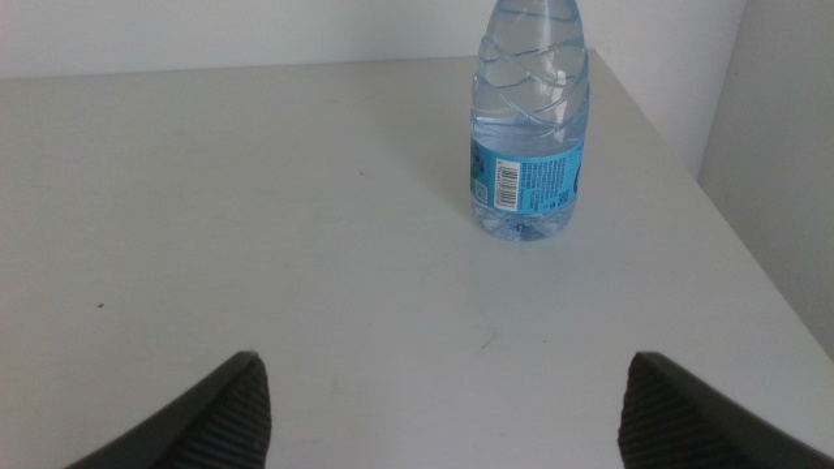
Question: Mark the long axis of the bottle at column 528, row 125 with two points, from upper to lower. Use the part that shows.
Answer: column 539, row 0 and column 519, row 239

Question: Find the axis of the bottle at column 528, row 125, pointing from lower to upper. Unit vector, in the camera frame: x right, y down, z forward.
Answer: x=0.00, y=-0.91, z=-0.42

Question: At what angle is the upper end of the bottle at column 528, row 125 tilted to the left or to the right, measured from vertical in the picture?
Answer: Right by 5°

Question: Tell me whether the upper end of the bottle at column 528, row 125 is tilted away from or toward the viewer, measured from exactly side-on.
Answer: Toward

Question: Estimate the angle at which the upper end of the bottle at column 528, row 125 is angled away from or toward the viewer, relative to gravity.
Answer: Away by 13°

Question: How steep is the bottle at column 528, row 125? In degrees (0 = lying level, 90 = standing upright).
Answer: 77°

